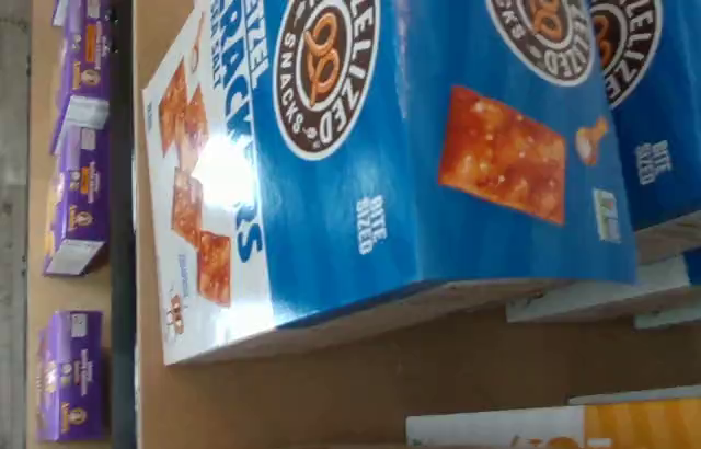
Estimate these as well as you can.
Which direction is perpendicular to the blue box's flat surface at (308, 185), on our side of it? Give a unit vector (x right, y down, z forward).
(-0.85, -0.06, -0.53)
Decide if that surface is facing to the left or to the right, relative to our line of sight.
to the left
